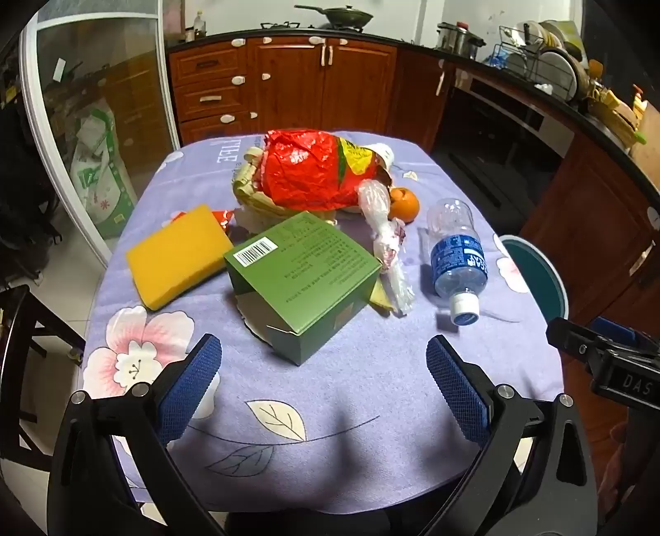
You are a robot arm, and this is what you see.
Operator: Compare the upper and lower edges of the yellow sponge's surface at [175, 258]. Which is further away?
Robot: upper
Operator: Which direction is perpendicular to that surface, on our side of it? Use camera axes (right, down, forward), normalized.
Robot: (0.22, -0.35, -0.91)
